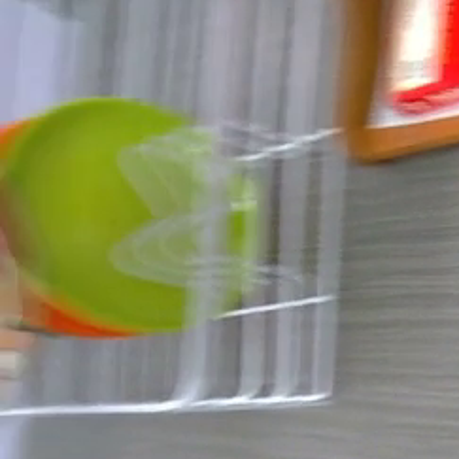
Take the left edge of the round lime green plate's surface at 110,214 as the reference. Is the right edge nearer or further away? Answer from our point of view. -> further away
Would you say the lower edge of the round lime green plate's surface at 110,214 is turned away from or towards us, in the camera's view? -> towards us
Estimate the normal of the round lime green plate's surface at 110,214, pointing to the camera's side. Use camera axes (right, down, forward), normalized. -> (0.29, -0.22, -0.93)
